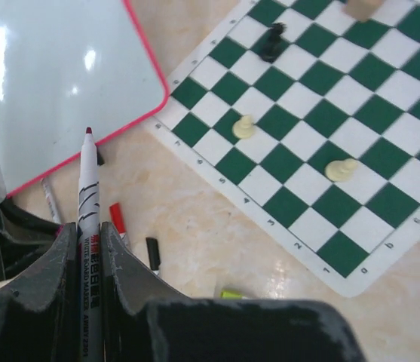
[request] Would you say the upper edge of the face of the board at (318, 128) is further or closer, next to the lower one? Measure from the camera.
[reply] Further.
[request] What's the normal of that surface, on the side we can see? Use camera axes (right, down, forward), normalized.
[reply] (0.02, -0.20, -0.98)
